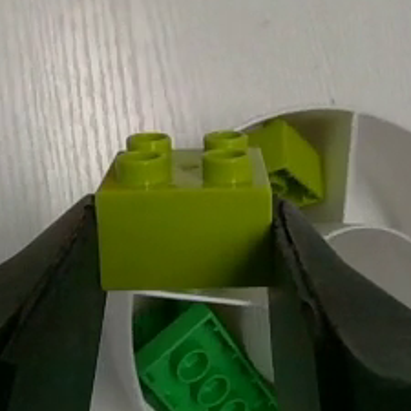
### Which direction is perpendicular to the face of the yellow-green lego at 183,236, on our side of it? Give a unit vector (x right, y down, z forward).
(-0.01, 0.28, -0.96)

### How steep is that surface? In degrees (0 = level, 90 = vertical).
24 degrees.

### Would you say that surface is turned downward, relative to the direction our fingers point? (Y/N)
N

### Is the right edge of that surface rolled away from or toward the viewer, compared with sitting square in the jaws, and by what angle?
1 degree away.

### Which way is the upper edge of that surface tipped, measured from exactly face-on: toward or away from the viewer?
Toward.

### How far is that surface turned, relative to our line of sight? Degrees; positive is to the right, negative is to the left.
-2

